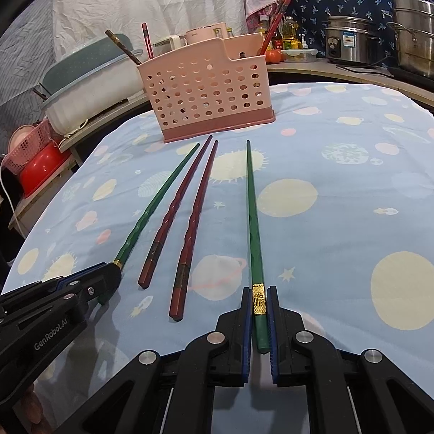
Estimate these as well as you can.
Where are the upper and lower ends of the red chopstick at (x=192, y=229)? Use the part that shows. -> (x=217, y=140) and (x=175, y=320)
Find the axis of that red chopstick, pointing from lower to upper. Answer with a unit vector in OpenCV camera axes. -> (0.10, -0.69, 0.72)
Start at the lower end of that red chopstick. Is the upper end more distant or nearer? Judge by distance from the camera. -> More distant
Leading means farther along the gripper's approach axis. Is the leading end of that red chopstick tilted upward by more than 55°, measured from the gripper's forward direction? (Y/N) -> N
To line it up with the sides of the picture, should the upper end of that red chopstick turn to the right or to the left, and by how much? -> Turn it 13° left
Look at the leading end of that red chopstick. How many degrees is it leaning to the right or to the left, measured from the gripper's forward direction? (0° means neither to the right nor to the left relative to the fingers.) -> 2° left
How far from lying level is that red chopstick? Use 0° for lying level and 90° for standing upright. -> 1°
